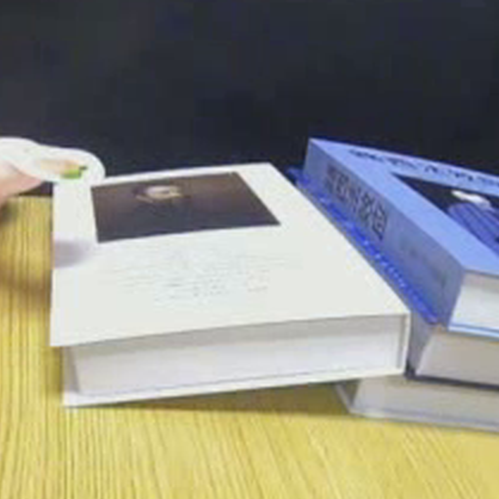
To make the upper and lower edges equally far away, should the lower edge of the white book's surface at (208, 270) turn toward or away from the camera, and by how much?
Turn it away from the camera by 63°
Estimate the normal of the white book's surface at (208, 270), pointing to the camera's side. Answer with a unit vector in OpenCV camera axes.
(-0.02, -0.90, -0.43)
